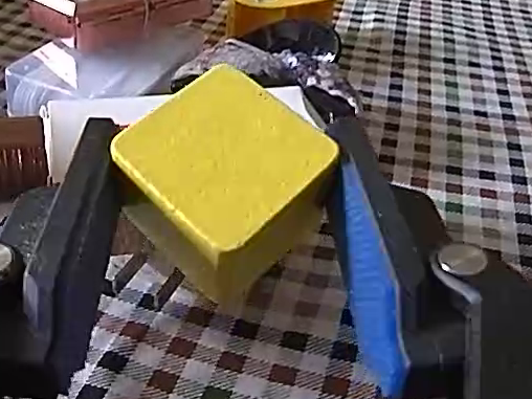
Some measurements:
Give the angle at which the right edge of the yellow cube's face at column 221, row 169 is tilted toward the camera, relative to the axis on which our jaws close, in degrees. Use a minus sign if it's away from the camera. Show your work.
Normal (right, down, forward): x=0.07, y=-0.45, z=-0.89
Line between the fingertips: x=1.00, y=-0.01, z=0.07
Result: -1
